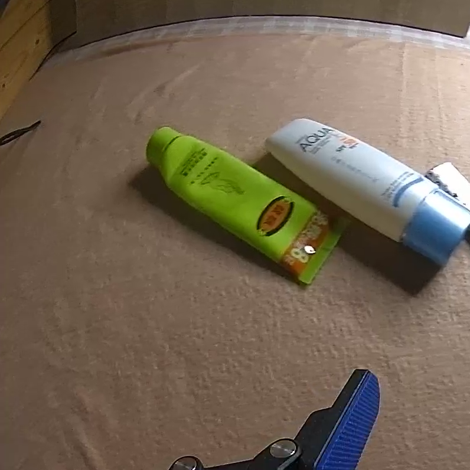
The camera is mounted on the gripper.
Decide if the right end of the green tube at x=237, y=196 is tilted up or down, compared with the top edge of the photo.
down
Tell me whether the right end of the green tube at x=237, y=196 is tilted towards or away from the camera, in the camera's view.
towards
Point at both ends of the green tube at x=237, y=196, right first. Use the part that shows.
x=327, y=257 and x=153, y=133
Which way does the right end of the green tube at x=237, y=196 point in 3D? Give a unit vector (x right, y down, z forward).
[0.76, 0.51, -0.41]
